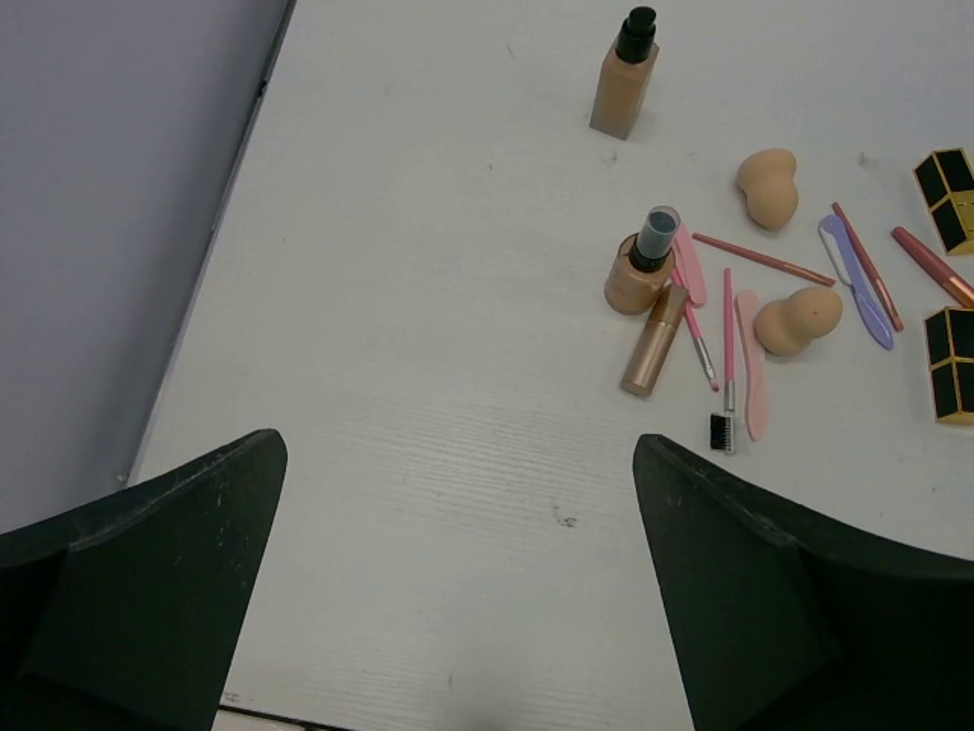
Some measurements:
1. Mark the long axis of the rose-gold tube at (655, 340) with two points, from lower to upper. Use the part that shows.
(634, 394) and (678, 285)
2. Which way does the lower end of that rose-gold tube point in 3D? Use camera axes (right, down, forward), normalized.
(-0.42, 0.87, -0.24)
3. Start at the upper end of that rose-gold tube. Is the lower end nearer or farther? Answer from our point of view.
Nearer
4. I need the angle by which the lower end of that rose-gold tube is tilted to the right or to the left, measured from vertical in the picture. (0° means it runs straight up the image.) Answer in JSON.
{"direction": "left", "degrees": 22}
